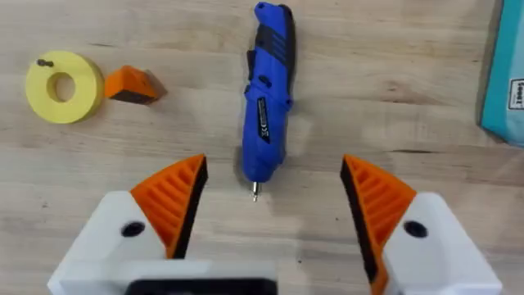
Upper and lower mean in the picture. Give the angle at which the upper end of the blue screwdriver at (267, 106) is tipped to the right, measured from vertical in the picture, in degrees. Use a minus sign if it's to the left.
8

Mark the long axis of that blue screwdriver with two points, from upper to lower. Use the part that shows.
(281, 4) and (253, 200)

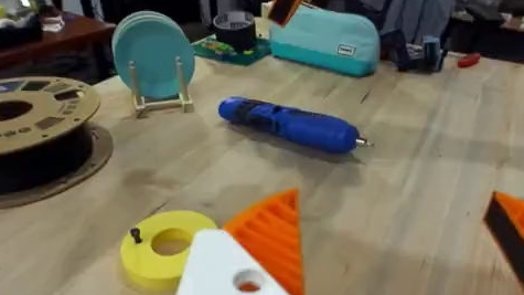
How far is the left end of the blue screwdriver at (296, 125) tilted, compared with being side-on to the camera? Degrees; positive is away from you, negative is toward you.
26

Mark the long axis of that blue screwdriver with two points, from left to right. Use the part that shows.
(220, 104) and (371, 145)

